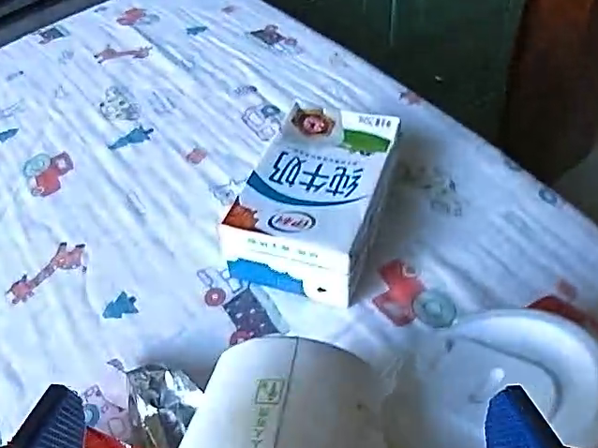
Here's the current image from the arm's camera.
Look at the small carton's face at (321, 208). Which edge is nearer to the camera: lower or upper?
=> The lower edge
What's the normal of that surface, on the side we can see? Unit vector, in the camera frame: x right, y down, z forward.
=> [-0.05, -0.73, -0.69]
